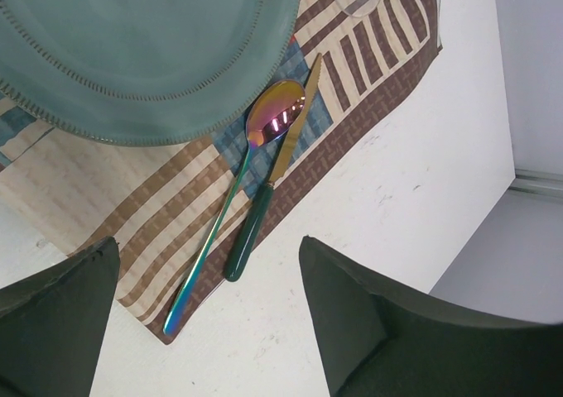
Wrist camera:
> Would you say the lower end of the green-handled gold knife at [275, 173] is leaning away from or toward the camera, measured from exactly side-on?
toward the camera
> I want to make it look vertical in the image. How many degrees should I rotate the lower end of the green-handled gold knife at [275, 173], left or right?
turn it 24° right
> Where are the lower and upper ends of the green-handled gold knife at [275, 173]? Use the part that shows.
[227, 279] and [327, 56]
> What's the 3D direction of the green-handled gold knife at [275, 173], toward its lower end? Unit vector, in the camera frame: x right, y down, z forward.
x=-0.40, y=0.91, z=-0.15
